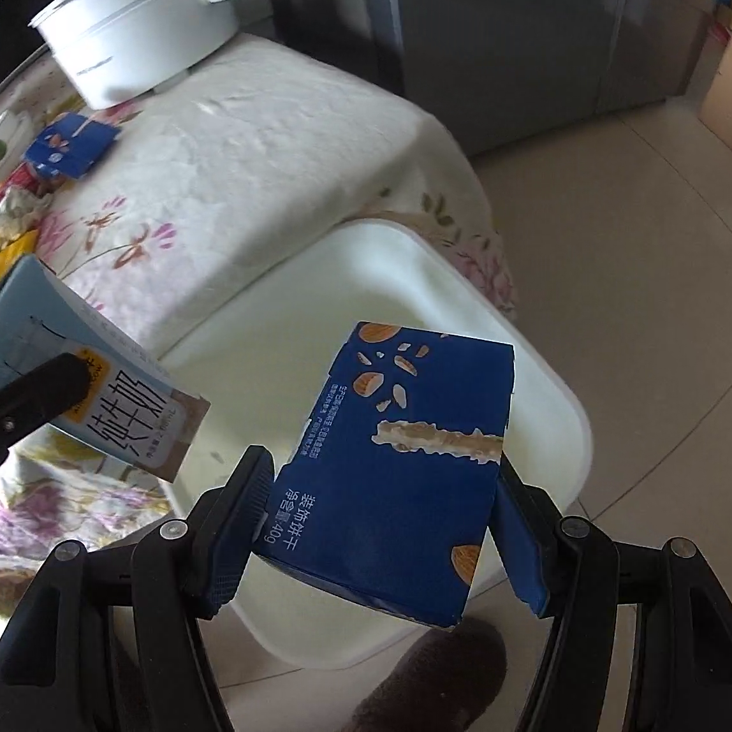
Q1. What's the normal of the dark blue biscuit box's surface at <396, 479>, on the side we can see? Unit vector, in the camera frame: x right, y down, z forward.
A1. [-0.10, -0.67, -0.74]

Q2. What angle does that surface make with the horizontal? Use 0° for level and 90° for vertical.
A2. 24°.

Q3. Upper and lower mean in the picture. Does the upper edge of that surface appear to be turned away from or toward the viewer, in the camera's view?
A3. Away.

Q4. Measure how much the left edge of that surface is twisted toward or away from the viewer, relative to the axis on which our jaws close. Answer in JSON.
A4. {"direction": "away", "degrees": 5}

